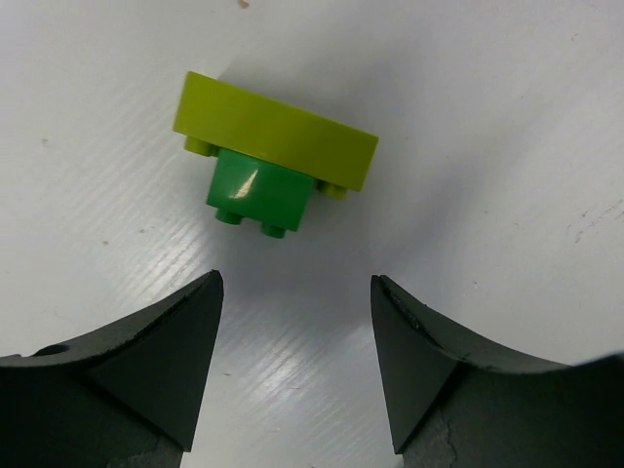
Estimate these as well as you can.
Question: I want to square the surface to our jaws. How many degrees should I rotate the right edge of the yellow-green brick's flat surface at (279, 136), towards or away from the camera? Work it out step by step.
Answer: Normal (right, down, forward): [0.03, 0.17, -0.98]
Line between the fingertips: [1.00, 0.01, 0.00]
Result: turn it towards the camera by 2°

